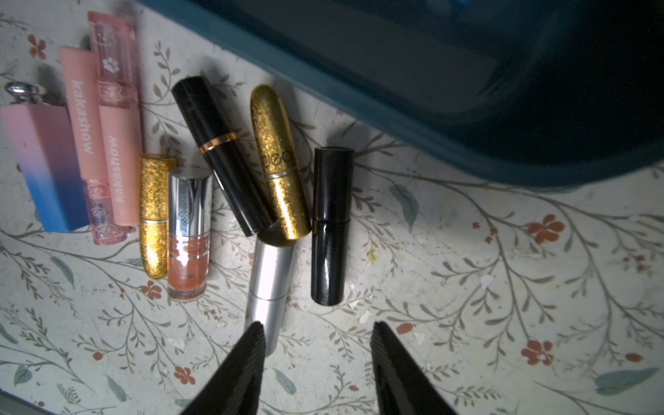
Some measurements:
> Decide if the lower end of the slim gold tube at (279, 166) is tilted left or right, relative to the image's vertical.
Right
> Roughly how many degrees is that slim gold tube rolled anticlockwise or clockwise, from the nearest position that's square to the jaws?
Anticlockwise by 13°
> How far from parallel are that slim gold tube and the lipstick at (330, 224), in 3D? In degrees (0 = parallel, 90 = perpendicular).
13°
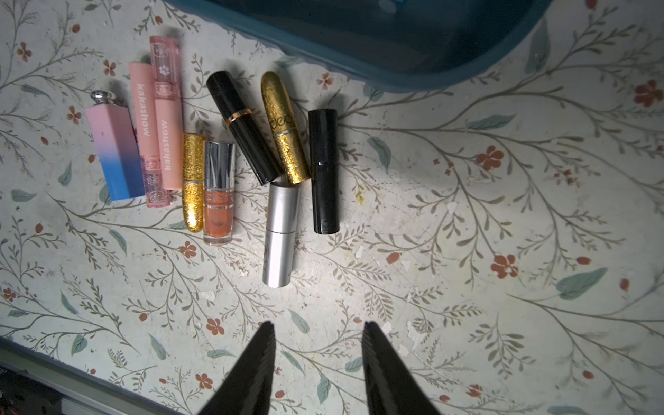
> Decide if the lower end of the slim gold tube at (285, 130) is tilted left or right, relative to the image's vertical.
Right
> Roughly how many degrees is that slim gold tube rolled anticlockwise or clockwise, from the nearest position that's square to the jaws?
Anticlockwise by 19°
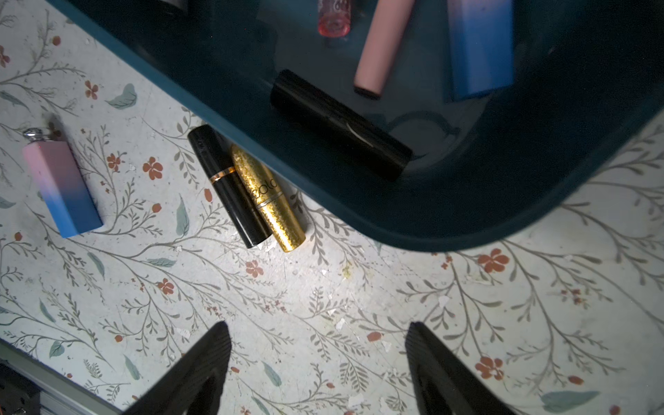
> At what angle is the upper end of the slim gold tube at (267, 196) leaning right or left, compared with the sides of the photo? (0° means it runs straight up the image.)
Left by 30°
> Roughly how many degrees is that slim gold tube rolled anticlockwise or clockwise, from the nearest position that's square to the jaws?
Anticlockwise by 32°
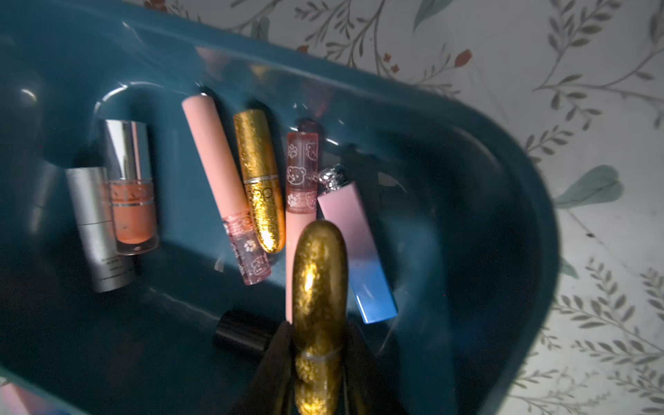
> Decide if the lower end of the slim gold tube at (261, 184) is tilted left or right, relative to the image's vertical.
Right
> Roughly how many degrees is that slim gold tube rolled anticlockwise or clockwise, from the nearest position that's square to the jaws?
Anticlockwise by 12°
